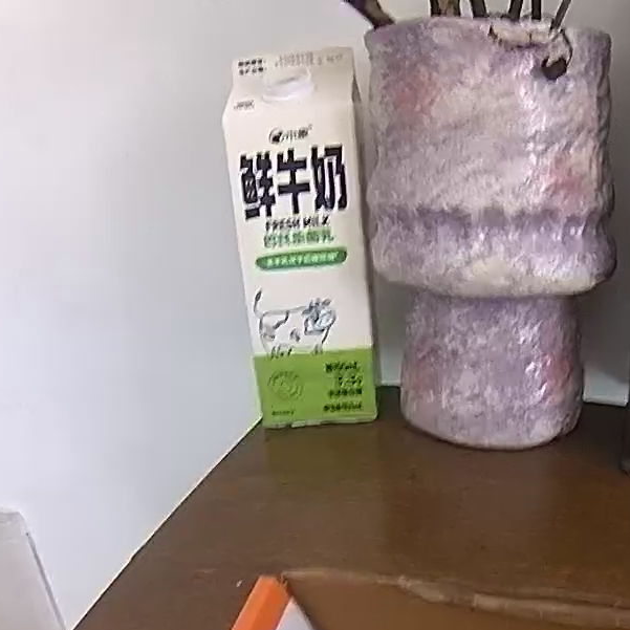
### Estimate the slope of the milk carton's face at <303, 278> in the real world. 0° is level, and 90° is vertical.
89°

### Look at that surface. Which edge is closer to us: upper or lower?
upper

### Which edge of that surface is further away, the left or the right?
left

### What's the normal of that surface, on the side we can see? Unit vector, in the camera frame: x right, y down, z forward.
x=-0.13, y=0.26, z=-0.96

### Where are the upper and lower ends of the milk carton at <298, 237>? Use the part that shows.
<279, 53> and <321, 425>

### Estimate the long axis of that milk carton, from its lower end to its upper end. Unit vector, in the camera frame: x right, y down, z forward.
x=-0.12, y=-0.96, z=-0.24

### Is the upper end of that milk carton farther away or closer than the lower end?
closer

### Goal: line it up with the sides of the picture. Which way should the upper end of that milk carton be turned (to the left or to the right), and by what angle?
turn it right by 6°

